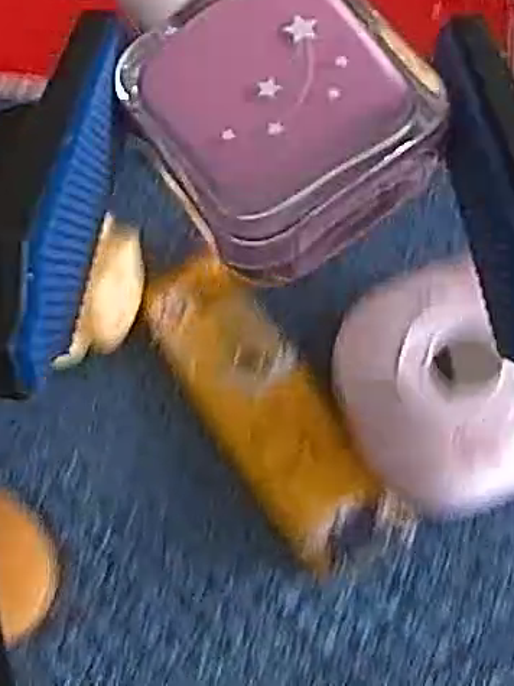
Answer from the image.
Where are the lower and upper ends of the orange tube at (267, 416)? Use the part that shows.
(362, 559) and (180, 266)
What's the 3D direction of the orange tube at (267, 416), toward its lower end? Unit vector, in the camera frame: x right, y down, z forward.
[0.47, 0.82, -0.34]
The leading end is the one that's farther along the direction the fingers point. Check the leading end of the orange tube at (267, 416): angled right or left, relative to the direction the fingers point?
Left.
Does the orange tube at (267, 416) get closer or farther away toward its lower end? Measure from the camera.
Closer.
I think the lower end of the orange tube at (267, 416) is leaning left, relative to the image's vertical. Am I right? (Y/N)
N
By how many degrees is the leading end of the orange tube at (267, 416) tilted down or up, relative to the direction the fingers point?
Up by 19 deg.
